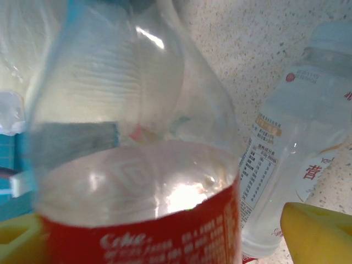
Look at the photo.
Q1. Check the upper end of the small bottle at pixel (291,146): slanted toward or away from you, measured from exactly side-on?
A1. Toward.

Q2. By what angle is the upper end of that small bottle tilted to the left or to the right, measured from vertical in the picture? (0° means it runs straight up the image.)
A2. Right by 25 deg.

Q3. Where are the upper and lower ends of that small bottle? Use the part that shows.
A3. (348,22) and (242,252)

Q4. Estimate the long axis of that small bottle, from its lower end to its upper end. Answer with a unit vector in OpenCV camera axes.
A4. x=0.26, y=-0.92, z=-0.28

